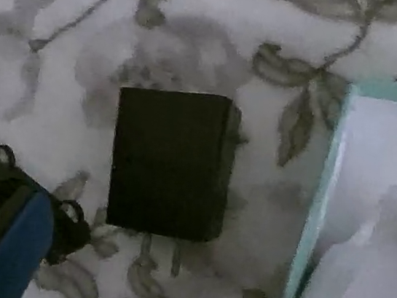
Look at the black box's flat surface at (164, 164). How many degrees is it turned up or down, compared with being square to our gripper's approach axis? up by 30°
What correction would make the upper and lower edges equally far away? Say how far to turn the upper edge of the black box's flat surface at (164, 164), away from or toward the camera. turn it toward the camera by 2°
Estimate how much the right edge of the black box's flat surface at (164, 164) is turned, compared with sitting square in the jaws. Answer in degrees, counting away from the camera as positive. -7
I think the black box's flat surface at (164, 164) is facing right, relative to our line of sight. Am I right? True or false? false
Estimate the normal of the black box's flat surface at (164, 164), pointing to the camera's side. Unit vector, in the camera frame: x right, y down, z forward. (-0.20, -0.06, -0.98)
